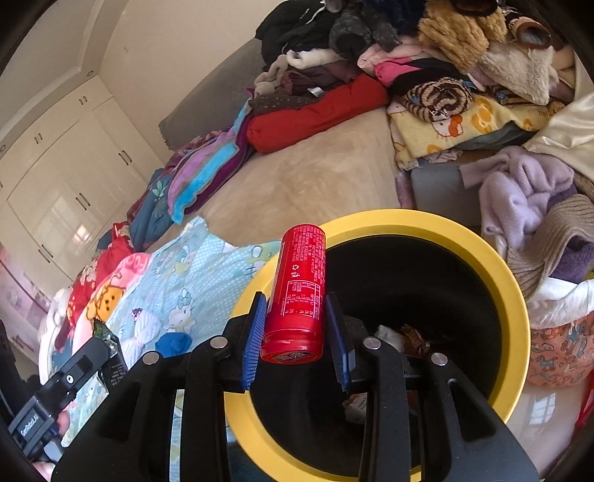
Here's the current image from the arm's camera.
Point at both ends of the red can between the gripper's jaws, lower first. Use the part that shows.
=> 291,365 and 305,223
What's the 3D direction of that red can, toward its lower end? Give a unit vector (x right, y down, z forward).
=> [-0.08, 0.70, -0.71]
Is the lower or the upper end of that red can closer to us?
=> The lower end.
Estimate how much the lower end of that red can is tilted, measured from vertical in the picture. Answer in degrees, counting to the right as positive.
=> -6
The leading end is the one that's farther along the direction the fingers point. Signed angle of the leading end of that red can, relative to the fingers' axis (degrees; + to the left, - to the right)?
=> -6
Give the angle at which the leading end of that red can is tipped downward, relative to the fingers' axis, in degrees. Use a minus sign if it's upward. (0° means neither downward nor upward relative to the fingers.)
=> -30
